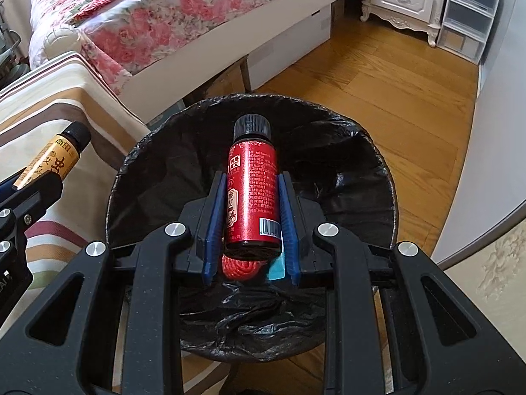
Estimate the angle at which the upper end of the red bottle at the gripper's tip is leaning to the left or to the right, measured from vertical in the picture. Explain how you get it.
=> Ends: upper (250, 114); lower (253, 261)
Result: 1 degree left
